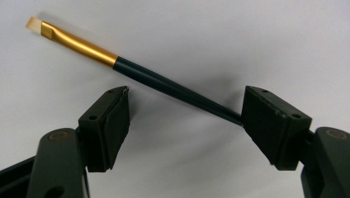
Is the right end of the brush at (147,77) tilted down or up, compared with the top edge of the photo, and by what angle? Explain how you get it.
Ends: right (243,121); left (27,21)
Result: 25° down
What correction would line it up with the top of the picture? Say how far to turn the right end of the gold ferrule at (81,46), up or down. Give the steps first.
Ends: right (115,61); left (40,27)
Result: Turn it 24° up
